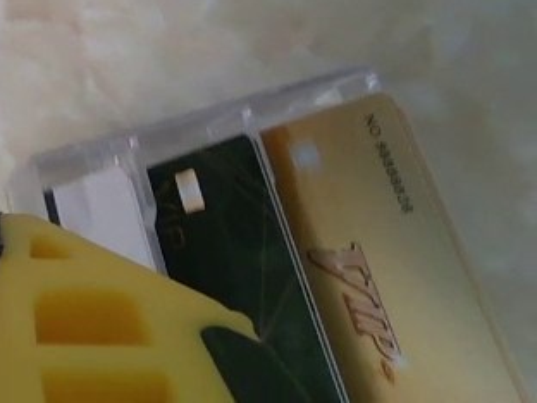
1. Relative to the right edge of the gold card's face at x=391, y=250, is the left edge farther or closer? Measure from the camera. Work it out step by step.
Normal (right, down, forward): [-0.35, 0.02, -0.94]
Result: farther
